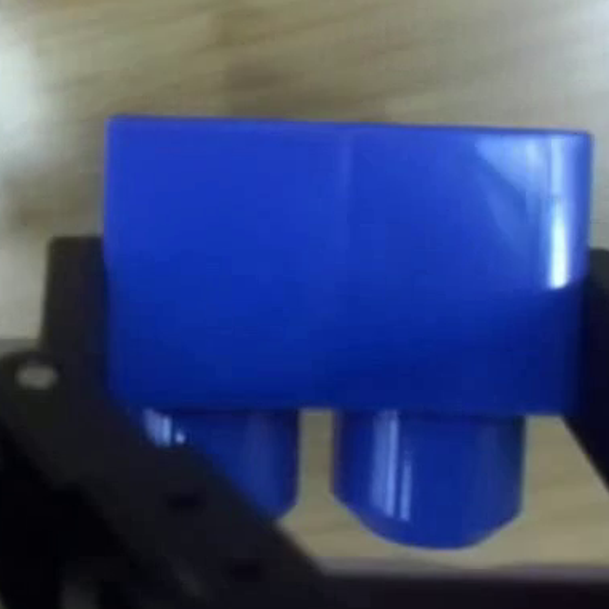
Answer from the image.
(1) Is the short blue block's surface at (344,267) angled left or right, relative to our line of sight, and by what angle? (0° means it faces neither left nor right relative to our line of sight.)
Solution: 8 degrees right
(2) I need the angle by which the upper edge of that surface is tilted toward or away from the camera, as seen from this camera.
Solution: 8 degrees toward the camera
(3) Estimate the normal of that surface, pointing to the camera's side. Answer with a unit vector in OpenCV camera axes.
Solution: (0.10, 0.16, -0.98)
